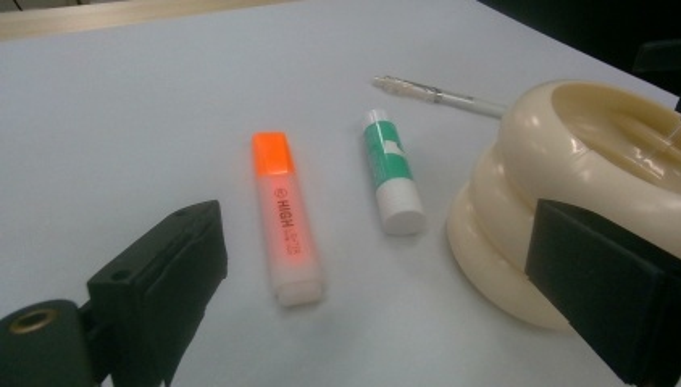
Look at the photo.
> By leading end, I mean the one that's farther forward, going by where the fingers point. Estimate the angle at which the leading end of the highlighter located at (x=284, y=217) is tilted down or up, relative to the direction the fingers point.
34° up
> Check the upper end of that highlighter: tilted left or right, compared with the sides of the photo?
left
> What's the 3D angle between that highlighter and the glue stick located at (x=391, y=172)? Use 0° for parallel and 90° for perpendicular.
9°
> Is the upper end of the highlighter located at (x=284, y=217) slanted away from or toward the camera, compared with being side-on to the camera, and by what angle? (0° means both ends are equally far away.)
38° away
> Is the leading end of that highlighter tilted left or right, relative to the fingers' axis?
left
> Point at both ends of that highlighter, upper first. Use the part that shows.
(x=265, y=131) and (x=303, y=304)
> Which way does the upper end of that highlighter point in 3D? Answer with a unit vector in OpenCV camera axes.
x=-0.27, y=-0.75, z=0.60
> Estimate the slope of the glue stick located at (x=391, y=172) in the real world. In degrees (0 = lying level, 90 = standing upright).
2°
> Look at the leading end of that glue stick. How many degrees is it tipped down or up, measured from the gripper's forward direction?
34° up
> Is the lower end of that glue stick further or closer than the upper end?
closer
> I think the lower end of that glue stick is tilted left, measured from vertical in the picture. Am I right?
no
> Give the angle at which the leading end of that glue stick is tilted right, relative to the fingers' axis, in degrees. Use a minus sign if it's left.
-8
